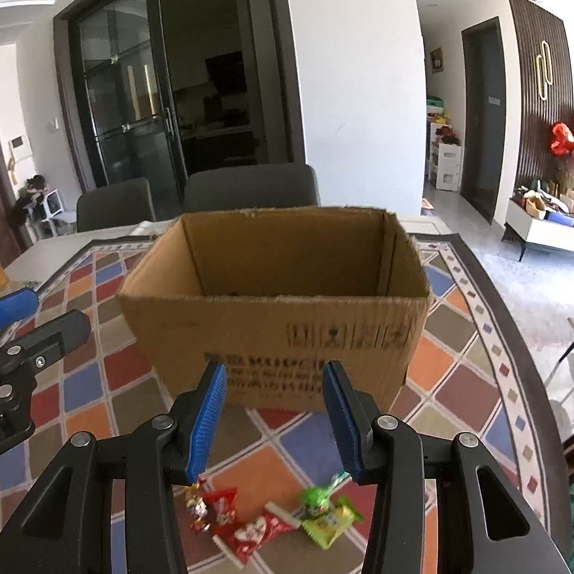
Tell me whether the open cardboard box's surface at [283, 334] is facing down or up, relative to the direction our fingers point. down
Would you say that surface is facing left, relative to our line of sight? yes
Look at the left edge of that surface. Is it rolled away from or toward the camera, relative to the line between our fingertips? away
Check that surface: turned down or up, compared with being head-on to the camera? down
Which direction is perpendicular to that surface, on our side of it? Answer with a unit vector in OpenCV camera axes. (-0.12, 0.62, -0.78)
